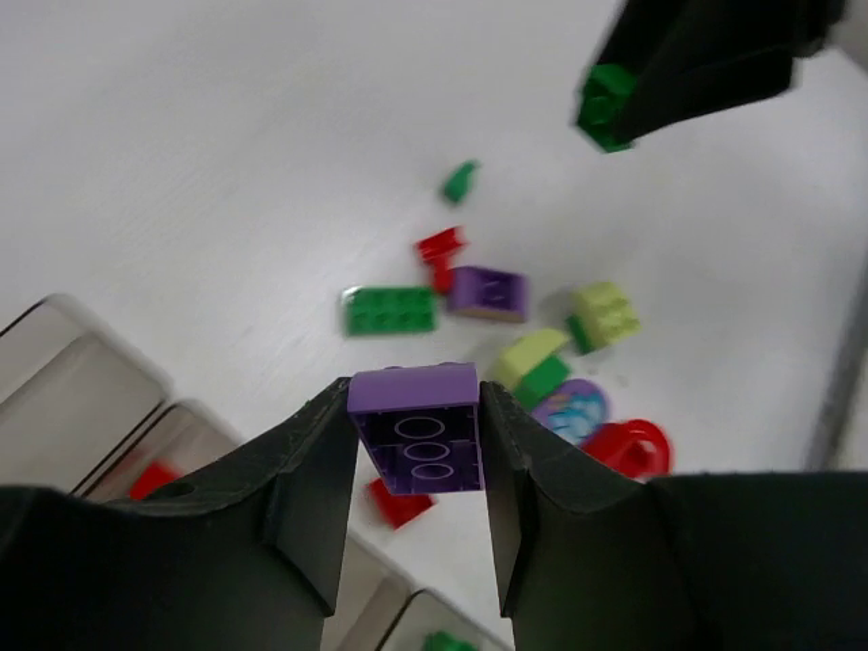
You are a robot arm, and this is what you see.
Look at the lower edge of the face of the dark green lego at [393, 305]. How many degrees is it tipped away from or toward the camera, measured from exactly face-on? 17° toward the camera
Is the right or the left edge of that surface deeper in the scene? the right edge
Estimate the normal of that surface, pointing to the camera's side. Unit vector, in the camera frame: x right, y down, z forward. (0.30, -0.26, -0.92)
